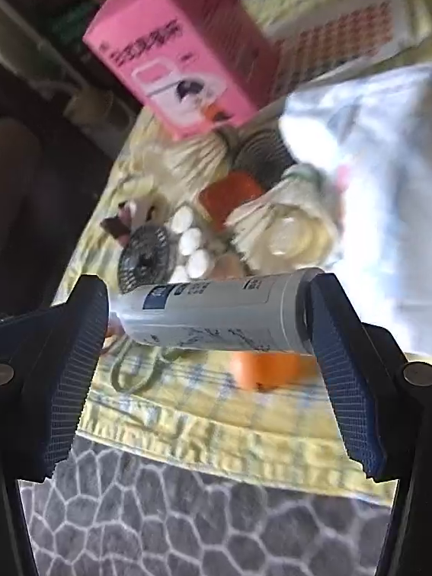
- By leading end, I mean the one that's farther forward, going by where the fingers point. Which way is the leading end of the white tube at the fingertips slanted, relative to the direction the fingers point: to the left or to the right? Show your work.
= Ends: left (110,316); right (322,314)
Axis, right to left (right, down, forward): [-0.81, 0.05, 0.59]
Fingers: [-0.03, -0.50, 0.87]
Result: Left.
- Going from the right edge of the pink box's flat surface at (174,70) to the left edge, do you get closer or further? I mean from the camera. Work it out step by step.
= Normal (right, down, forward): [-0.24, 0.88, -0.41]
Result: Further.
